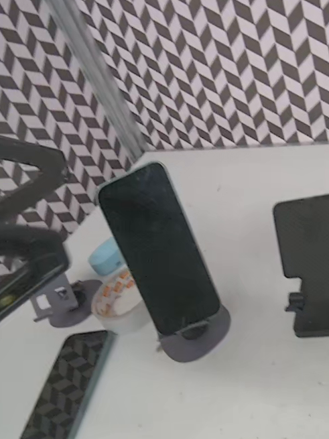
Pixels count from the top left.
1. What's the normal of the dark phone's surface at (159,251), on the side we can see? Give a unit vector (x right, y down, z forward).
x=-0.10, y=0.07, z=-0.99
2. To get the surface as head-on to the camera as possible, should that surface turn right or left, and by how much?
Turn it right by 6°.
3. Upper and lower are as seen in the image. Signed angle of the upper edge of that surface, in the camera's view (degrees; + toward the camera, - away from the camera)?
8
